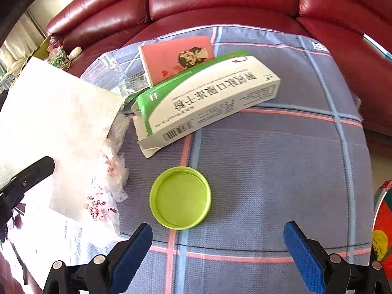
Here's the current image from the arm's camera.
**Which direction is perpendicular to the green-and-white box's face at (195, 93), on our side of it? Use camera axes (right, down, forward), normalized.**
(-0.22, -0.48, -0.85)

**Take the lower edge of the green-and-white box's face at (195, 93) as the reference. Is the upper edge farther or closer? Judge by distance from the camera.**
Farther

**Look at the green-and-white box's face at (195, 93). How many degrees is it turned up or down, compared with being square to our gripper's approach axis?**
33 deg up

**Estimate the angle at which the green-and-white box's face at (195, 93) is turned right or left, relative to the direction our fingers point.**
7 deg left

